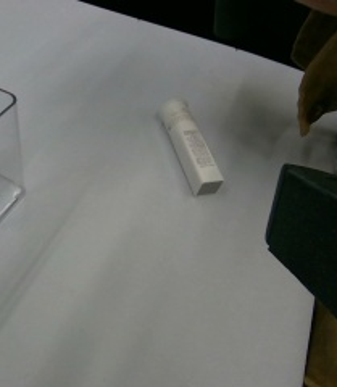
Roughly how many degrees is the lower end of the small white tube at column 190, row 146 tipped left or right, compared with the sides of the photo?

25° right

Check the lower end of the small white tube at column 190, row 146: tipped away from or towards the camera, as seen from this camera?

towards

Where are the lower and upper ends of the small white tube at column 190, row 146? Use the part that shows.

column 212, row 192 and column 168, row 100

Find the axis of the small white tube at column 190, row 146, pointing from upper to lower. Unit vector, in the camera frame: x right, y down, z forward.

x=0.32, y=0.83, z=-0.47

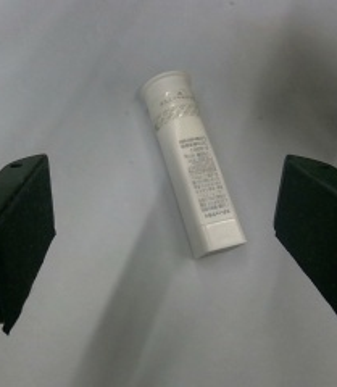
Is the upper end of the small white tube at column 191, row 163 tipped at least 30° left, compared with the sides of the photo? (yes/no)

no

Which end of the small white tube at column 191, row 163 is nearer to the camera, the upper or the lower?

lower

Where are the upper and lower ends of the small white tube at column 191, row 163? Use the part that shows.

column 162, row 73 and column 219, row 251

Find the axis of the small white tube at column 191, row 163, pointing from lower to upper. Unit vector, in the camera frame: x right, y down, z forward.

x=-0.27, y=-0.93, z=0.25

